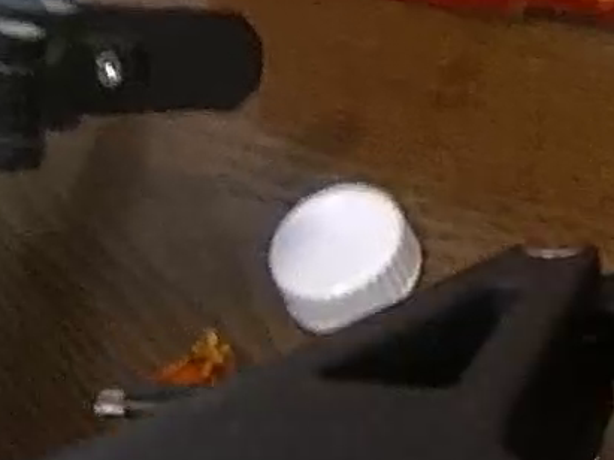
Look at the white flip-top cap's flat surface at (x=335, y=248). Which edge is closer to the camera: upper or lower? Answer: lower
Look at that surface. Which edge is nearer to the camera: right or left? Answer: right
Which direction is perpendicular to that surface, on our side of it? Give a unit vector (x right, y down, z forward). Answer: x=-0.40, y=-0.68, z=-0.62
